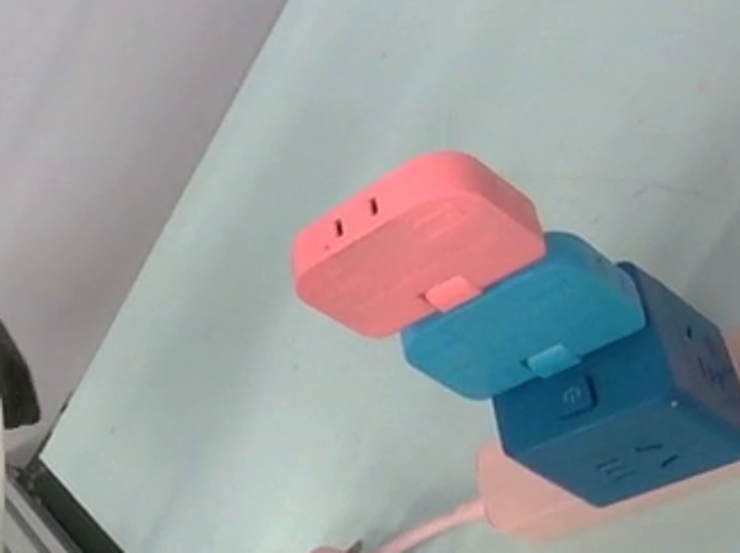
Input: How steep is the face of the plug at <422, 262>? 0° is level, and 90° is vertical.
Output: 88 degrees
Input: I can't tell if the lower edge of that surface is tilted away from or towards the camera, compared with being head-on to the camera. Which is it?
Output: away from the camera
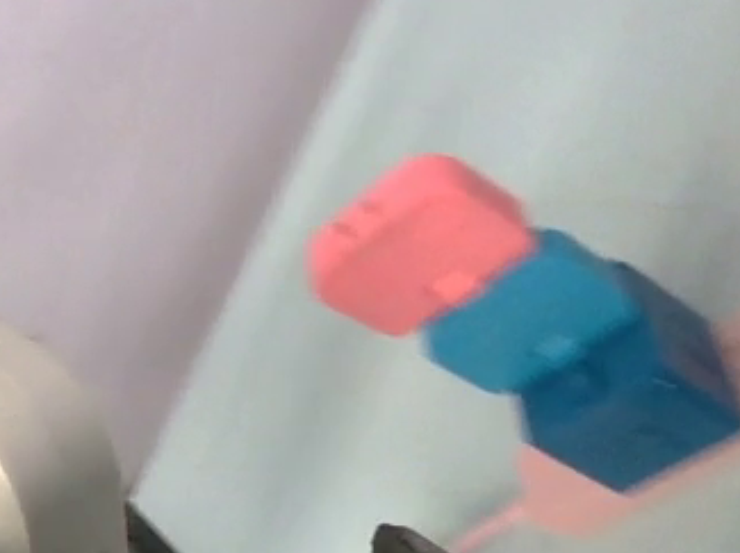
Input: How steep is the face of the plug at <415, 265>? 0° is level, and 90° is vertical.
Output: 84 degrees
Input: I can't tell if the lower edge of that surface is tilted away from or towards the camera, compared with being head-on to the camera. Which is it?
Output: away from the camera
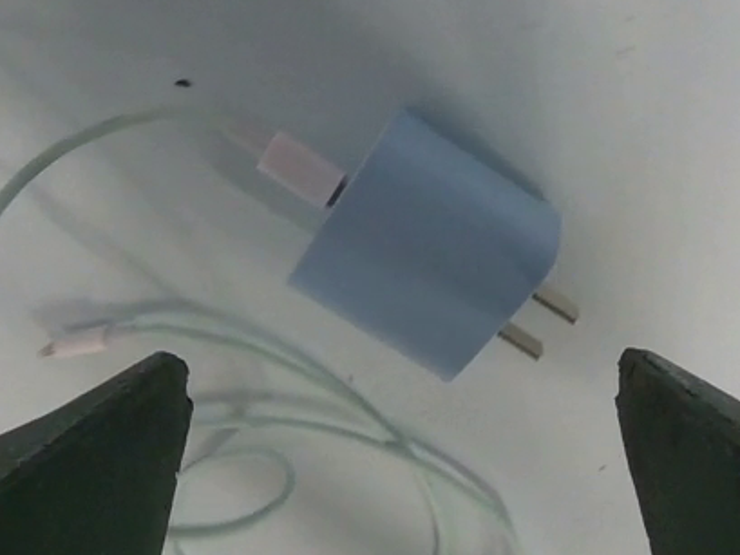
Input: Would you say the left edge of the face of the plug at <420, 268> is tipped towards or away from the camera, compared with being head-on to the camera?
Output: away from the camera
